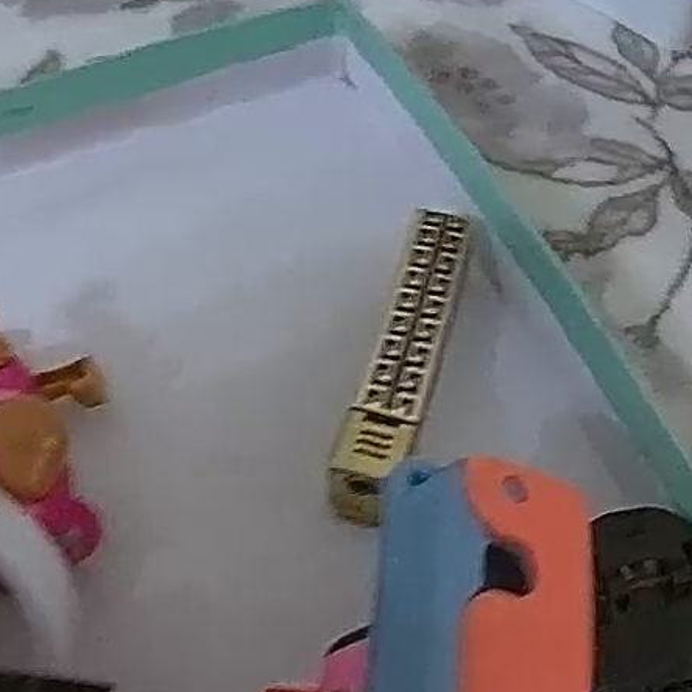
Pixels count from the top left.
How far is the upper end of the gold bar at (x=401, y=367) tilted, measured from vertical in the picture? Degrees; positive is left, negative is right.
-19

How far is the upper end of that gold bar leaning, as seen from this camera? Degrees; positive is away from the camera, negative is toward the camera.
36

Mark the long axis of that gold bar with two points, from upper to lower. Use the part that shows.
(x=453, y=211) and (x=344, y=521)

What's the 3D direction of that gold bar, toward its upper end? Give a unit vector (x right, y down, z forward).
(0.31, -0.76, 0.57)

